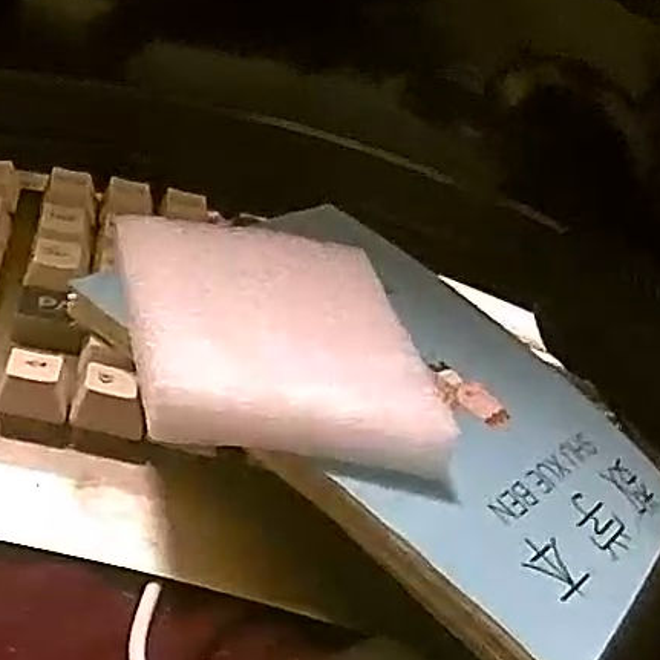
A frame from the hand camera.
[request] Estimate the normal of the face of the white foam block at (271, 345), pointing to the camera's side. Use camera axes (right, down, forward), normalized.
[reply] [0.22, -0.81, -0.54]
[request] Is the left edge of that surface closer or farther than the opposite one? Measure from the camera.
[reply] closer
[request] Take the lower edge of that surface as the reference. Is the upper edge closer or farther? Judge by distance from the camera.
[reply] farther
